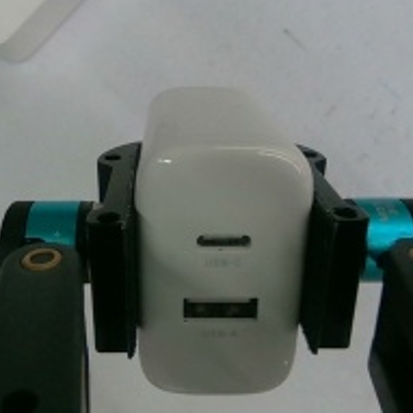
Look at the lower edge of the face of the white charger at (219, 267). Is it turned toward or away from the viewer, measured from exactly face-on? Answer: Away.
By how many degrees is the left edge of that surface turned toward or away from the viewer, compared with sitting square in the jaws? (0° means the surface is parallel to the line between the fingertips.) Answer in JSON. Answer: {"direction": "none", "degrees": 0}
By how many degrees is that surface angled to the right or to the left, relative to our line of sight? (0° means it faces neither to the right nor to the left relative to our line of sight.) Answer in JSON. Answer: {"direction": "right", "degrees": 8}
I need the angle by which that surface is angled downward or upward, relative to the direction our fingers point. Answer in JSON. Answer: {"direction": "none", "degrees": 0}
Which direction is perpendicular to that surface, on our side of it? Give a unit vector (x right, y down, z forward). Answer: (0.09, 0.41, -0.91)
